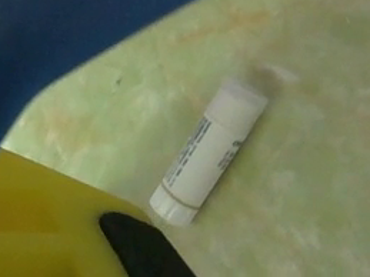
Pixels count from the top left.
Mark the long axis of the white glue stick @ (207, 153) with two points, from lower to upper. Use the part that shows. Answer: (163, 219) and (249, 87)
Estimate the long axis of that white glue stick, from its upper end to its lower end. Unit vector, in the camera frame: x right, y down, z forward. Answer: x=-0.53, y=0.81, z=0.27
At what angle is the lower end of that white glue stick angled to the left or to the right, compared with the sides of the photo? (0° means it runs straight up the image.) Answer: 33° left
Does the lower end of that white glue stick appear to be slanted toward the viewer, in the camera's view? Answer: Nope
